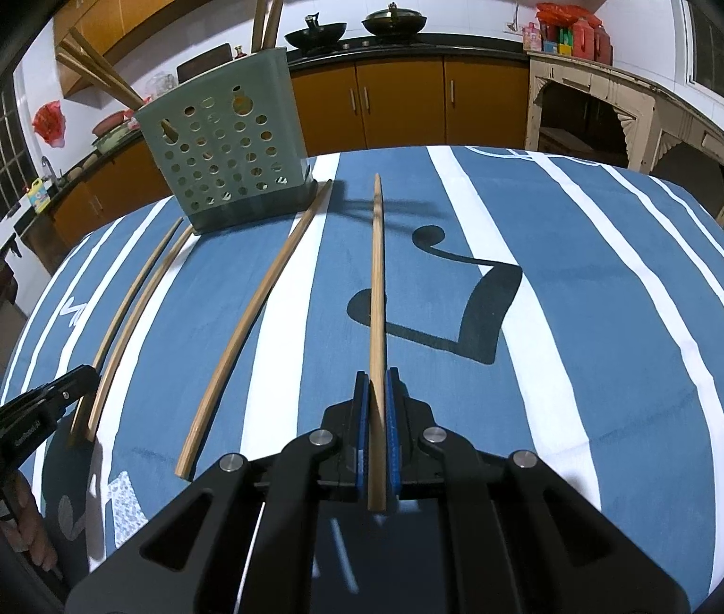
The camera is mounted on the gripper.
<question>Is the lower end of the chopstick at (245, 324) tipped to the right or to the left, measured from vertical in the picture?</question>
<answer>to the left</answer>
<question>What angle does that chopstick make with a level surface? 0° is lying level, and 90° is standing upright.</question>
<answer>0 degrees</answer>
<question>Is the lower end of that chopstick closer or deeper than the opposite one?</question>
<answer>closer</answer>
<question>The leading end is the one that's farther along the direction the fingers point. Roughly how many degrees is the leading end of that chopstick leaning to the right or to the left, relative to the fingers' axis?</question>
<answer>14 degrees to the right</answer>
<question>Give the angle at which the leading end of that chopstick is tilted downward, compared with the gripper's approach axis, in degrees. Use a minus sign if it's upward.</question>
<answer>-37</answer>
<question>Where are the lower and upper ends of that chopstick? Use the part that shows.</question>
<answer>(181, 477) and (333, 181)</answer>
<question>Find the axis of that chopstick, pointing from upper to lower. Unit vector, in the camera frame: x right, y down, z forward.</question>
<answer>(-0.23, 0.77, -0.60)</answer>
